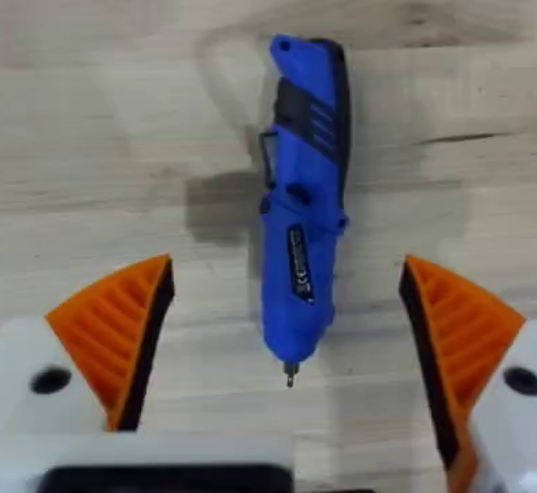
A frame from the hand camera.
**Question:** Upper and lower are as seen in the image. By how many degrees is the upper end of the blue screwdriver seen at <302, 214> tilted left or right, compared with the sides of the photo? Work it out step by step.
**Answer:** Ends: upper <312, 35>; lower <292, 387>
Result: 3° right

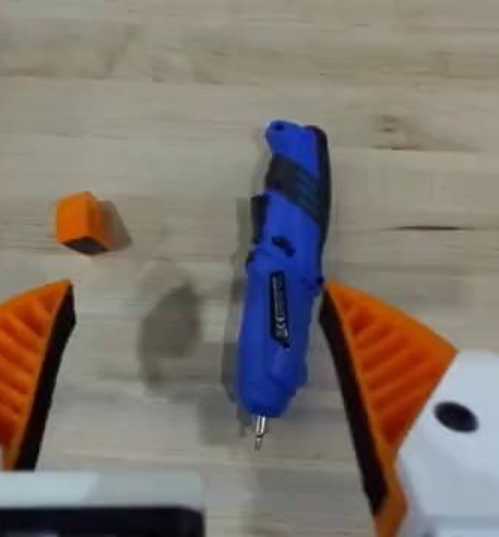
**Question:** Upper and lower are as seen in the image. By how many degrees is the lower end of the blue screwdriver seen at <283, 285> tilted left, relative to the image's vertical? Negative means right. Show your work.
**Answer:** Ends: lower <256, 448>; upper <309, 123>
Result: 9

